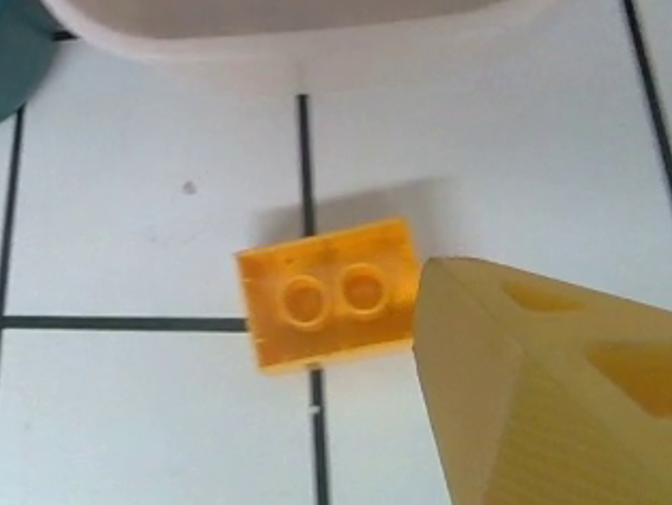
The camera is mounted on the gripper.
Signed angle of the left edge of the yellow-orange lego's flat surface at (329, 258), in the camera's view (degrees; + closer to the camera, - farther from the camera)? -6
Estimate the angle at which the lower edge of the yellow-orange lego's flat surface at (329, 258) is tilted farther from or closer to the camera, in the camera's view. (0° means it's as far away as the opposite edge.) 8 degrees closer.
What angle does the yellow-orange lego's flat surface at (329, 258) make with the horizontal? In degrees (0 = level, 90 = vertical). 2 degrees.
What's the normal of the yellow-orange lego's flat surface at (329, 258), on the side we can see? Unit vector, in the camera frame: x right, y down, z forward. x=-0.09, y=-0.14, z=-0.99
